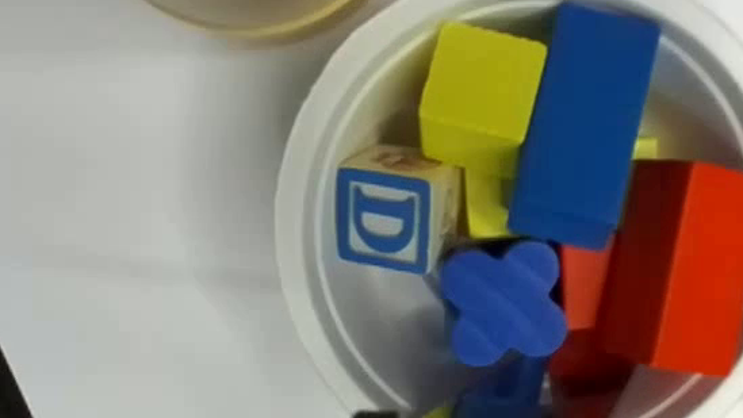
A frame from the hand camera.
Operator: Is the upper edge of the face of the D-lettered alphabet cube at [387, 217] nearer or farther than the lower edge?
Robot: nearer
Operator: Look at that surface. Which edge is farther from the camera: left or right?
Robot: the left edge
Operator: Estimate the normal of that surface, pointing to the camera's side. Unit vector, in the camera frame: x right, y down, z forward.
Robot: x=-0.35, y=0.29, z=-0.89
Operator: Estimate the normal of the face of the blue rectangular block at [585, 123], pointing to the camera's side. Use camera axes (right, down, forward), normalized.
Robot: x=-0.06, y=-0.28, z=-0.96
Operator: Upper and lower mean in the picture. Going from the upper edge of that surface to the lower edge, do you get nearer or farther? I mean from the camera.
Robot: nearer
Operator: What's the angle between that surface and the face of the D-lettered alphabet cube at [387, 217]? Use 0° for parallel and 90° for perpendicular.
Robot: 38 deg
